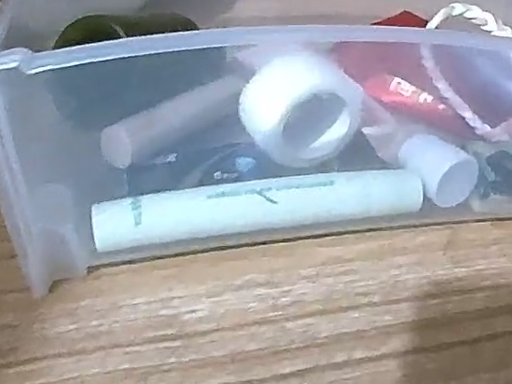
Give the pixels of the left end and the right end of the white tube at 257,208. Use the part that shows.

92,233 and 424,192

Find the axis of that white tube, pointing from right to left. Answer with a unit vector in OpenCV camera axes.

(-0.97, 0.11, -0.20)

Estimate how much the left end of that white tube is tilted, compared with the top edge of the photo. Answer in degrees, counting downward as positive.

7

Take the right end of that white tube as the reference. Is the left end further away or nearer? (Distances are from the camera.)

nearer

